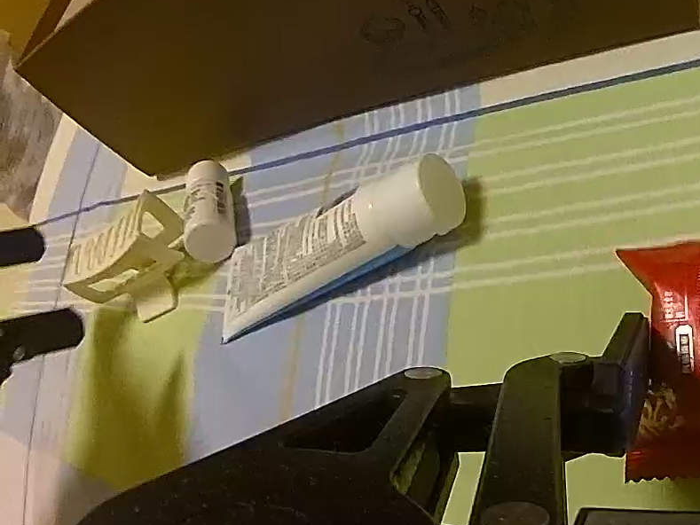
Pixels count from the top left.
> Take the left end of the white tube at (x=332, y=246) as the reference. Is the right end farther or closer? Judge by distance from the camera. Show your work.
Ends: right (x=461, y=183); left (x=207, y=312)
Axis, left to right (right, down, forward): [0.66, -0.30, -0.69]
Result: Closer
